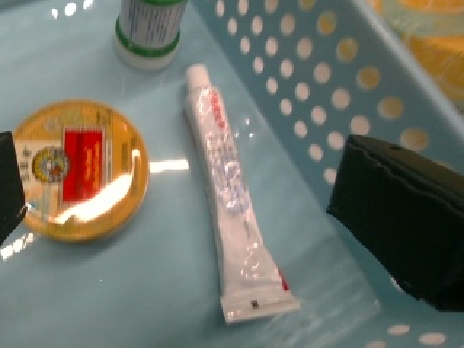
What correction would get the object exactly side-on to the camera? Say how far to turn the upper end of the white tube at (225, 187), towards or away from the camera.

Turn it 10 degrees towards the camera

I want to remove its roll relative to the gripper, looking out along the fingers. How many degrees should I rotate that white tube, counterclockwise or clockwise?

Turn it 12 degrees clockwise

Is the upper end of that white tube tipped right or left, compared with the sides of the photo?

Left

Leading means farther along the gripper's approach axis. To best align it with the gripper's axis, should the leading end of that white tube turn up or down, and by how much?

Turn it 58 degrees down

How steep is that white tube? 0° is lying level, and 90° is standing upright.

2 degrees

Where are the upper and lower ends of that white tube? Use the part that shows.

(196, 63) and (257, 320)

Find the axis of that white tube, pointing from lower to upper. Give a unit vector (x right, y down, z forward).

(-0.23, -0.96, 0.19)

